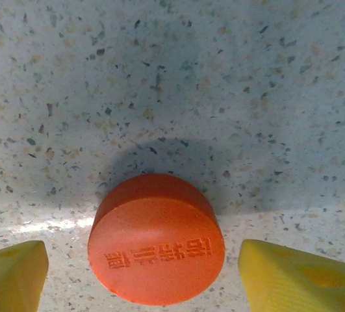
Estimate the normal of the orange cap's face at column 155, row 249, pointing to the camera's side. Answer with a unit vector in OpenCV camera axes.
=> [0.08, 0.32, -0.94]
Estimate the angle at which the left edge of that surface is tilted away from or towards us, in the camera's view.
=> Towards us by 1 degree
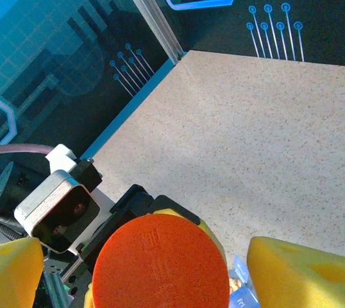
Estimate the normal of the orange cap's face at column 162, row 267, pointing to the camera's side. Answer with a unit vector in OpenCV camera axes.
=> [-0.06, -0.40, -0.91]
